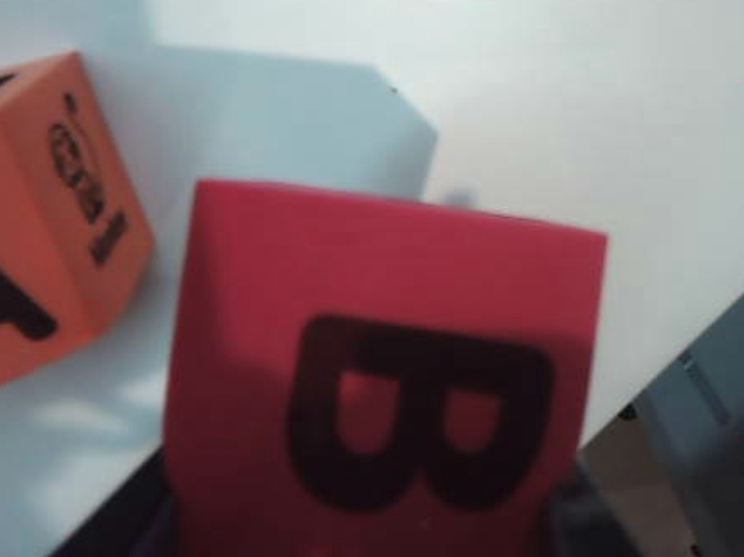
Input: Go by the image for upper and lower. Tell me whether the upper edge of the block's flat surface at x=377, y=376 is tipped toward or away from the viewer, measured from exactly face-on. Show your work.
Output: Normal (right, down, forward): (-0.09, 0.14, -0.99)
Result: Toward
